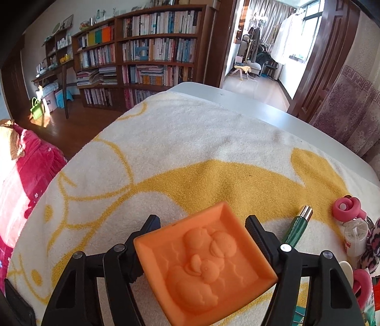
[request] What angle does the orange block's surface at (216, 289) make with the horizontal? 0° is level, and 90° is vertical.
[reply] 6°.
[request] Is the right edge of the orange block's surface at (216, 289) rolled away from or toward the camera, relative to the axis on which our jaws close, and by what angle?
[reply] Away from the camera by 1°.
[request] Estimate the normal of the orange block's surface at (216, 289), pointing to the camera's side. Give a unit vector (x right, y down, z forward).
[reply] (-0.02, -0.73, -0.69)
